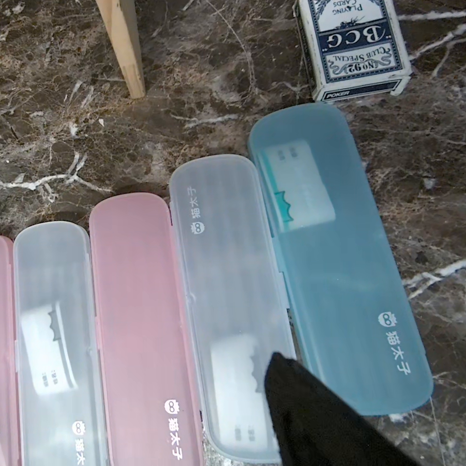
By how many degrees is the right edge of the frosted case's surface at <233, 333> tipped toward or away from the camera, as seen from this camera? away by 6°
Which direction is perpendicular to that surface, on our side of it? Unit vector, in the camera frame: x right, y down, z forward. (0.11, -0.08, -0.99)
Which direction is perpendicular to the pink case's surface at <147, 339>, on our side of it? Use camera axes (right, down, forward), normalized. (0.11, -0.09, -0.99)
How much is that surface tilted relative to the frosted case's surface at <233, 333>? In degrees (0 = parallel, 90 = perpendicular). 1°
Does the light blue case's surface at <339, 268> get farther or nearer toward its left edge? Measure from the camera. nearer
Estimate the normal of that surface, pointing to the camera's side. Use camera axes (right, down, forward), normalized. (0.10, -0.08, -0.99)
